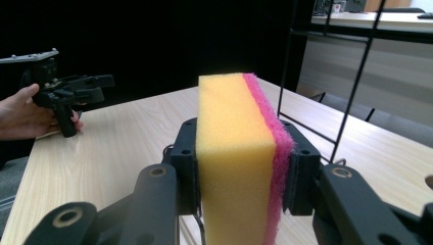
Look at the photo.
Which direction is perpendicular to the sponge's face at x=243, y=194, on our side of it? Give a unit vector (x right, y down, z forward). (0.05, 0.48, -0.88)
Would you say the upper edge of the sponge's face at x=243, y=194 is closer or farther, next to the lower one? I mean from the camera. Closer.
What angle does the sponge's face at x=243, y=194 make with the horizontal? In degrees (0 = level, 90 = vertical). 89°.
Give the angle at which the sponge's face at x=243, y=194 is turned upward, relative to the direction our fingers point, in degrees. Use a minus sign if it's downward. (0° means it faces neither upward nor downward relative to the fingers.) -10
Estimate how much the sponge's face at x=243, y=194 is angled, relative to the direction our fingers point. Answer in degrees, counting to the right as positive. 2
